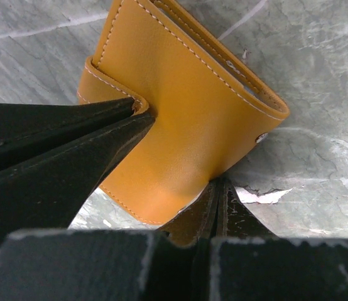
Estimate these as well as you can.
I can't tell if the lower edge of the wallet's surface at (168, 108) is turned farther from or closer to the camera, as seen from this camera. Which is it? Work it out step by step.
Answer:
Normal (right, down, forward): (-0.45, 0.49, -0.75)
Result: farther
